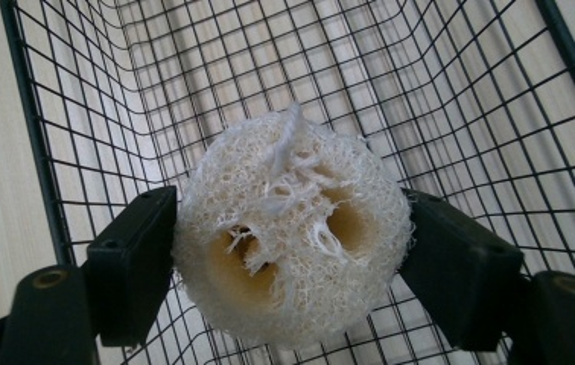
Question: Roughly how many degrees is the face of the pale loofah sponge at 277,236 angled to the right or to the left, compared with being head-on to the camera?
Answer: to the right by 3 degrees

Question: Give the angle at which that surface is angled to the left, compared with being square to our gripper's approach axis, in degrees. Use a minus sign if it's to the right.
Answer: 2

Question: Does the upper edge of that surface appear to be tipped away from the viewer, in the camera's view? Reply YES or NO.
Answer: NO

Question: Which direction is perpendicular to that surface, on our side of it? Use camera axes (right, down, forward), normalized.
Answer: (0.08, 0.16, -0.98)

